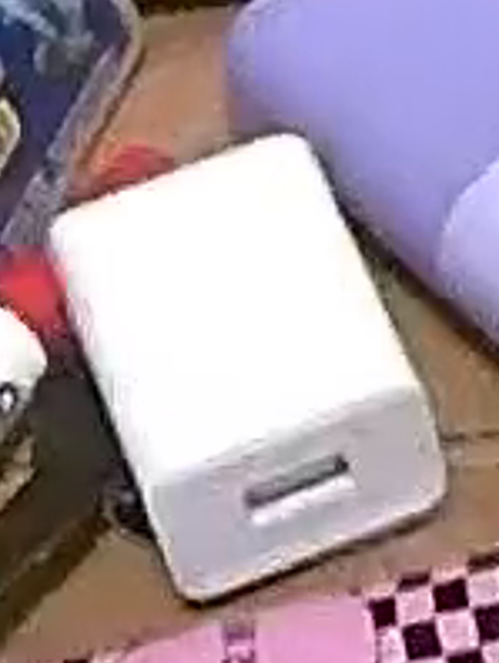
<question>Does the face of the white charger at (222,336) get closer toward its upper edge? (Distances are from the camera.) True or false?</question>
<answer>False</answer>
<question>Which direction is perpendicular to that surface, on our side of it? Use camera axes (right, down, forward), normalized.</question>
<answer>(-0.29, -0.50, -0.81)</answer>
